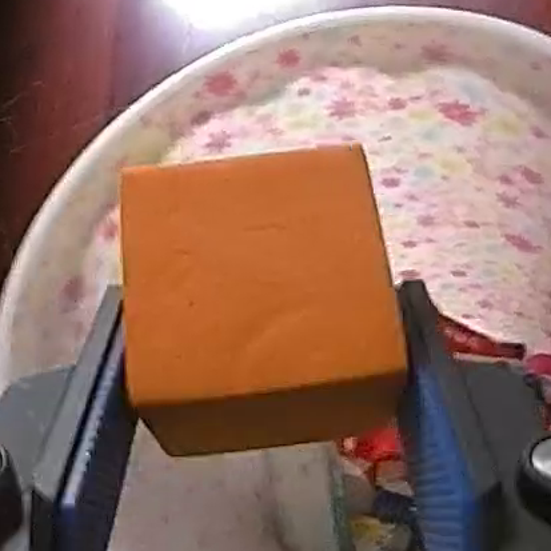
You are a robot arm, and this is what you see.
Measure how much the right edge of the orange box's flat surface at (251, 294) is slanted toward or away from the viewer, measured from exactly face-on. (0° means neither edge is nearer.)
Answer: 5° toward
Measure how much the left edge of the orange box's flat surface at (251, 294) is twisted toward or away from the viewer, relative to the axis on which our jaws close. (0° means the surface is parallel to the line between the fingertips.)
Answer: 3° away
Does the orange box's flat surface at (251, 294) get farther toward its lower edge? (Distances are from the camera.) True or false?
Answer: false
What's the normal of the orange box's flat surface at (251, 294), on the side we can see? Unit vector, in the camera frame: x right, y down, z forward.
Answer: (-0.05, -0.40, -0.91)
